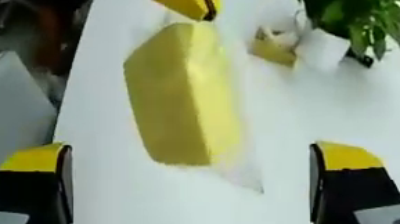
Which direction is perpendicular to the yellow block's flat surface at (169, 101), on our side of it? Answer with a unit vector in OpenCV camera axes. x=-0.67, y=0.20, z=-0.71
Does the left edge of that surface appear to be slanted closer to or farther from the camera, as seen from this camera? Farther.
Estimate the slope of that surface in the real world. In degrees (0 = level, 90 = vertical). 74°.
